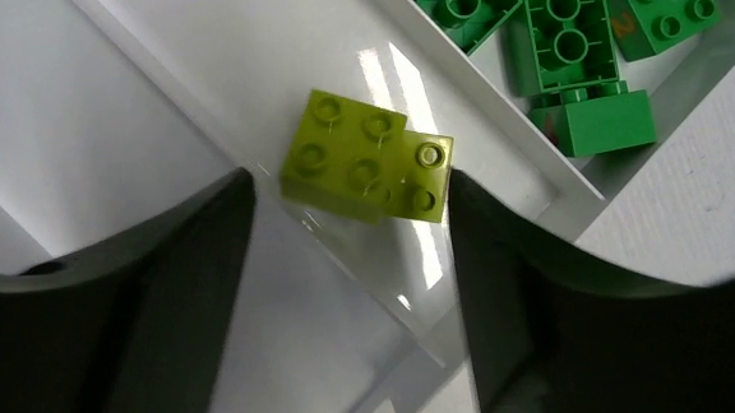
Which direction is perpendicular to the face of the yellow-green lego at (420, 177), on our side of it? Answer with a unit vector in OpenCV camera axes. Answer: x=0.03, y=0.03, z=-1.00
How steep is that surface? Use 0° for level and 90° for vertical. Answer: 7 deg.
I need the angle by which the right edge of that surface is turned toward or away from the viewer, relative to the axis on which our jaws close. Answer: 2 deg away.
